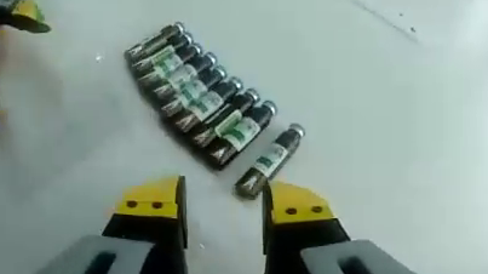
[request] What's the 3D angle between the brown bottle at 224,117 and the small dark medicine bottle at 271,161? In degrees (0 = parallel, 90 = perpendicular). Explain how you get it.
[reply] Ends: right 256,92; left 192,143
Axis, left to right (right, down, forward): [0.70, -0.62, 0.36]
Other ends: upper 301,127; lower 239,194
Other axis, lower to upper: [0.67, -0.65, 0.35]
Result: 2 degrees
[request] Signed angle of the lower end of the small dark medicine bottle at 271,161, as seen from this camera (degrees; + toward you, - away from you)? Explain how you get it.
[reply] Ends: lower 239,194; upper 301,127
Axis, upper to lower (right, down, forward): [-0.67, 0.65, -0.35]
Result: 21
